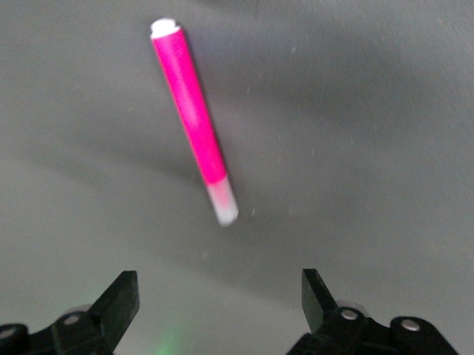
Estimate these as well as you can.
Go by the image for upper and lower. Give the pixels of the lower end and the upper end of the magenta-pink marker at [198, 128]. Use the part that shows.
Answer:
[231, 224] and [160, 18]
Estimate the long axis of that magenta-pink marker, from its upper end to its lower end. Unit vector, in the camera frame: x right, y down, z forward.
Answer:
[0.23, 0.80, 0.56]
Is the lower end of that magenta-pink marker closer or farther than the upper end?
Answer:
farther
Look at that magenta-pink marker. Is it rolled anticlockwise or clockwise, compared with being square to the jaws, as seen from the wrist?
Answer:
anticlockwise
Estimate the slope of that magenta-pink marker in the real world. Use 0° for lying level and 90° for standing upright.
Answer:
2 degrees
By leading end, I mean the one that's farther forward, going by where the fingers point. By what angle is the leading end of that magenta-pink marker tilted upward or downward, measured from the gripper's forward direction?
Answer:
down by 59 degrees
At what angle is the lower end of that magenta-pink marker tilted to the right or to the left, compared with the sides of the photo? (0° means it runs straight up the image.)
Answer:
right by 19 degrees
